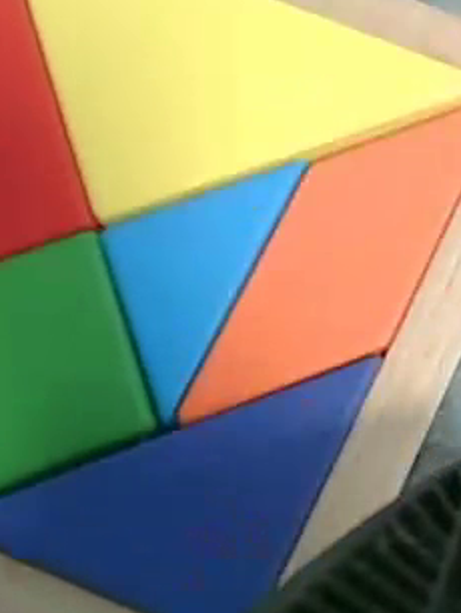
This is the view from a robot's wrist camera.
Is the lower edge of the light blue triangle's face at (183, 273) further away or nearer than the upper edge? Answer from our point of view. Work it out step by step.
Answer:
Normal (right, down, forward): [-0.26, -0.29, -0.92]
Result: Nearer.
